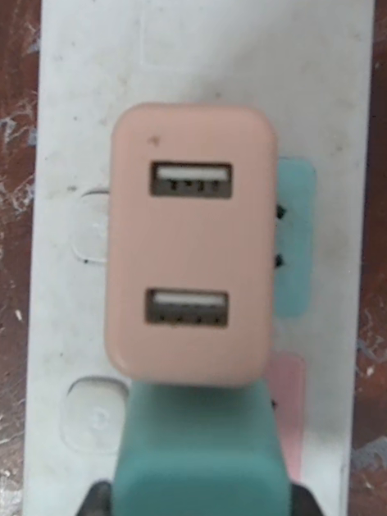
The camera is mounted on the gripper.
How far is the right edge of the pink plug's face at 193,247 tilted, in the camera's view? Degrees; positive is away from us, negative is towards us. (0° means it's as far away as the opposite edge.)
-5
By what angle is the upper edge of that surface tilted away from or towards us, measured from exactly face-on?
Towards by 5°
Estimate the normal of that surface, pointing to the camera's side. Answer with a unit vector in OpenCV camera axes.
x=-0.09, y=0.10, z=-0.99
